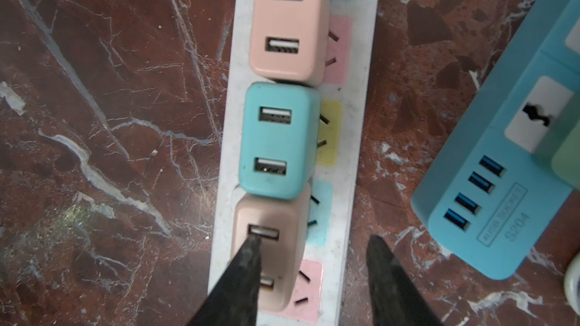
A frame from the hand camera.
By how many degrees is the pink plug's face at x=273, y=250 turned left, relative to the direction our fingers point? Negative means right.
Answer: 6
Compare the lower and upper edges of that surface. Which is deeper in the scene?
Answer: Lower
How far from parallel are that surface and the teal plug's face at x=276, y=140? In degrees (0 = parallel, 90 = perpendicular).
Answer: 1 degree
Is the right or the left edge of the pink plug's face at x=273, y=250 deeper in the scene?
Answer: Left
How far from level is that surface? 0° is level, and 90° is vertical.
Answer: 2 degrees
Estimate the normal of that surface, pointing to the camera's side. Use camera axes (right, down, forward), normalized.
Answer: (-0.17, 0.24, -0.96)
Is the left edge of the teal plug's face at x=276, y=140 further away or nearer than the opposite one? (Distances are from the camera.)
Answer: Further away
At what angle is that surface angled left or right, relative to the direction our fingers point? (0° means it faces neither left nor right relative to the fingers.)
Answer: 8 degrees left
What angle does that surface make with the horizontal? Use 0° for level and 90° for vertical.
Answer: 1 degree
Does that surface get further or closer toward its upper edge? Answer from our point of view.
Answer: Closer
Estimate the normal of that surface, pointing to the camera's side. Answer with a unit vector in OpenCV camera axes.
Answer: (-0.19, 0.23, -0.95)
